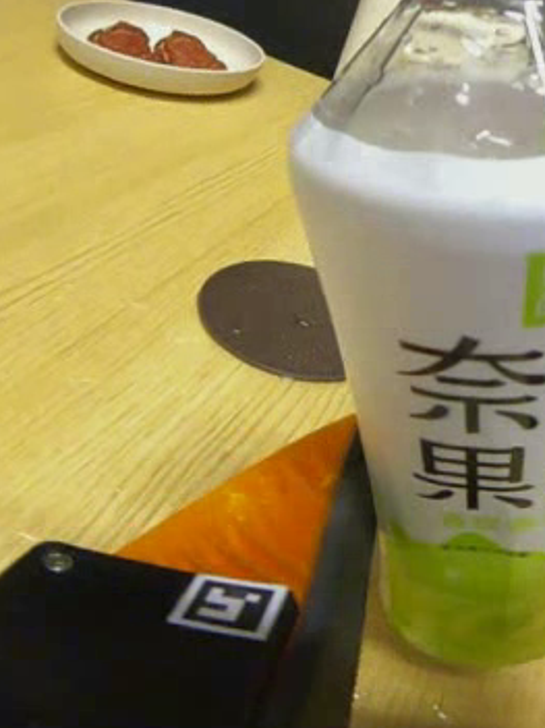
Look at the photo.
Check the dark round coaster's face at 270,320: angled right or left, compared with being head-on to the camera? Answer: Right.
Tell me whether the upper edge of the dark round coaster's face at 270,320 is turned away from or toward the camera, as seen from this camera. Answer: Away.
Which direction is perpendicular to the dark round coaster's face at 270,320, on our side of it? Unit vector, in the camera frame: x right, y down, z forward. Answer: [0.19, -0.66, -0.73]
